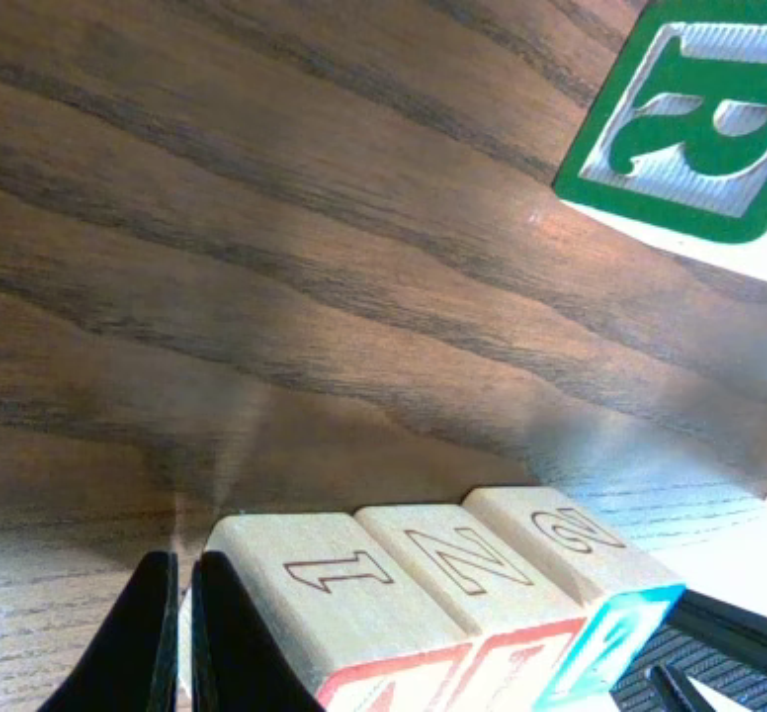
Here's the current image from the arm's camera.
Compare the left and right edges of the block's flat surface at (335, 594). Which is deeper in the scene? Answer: right
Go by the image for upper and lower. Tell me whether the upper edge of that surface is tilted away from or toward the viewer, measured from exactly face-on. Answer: away
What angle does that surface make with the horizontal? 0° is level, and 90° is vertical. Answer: 88 deg
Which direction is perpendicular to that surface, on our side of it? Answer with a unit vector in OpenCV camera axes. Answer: (0.33, -0.91, -0.24)
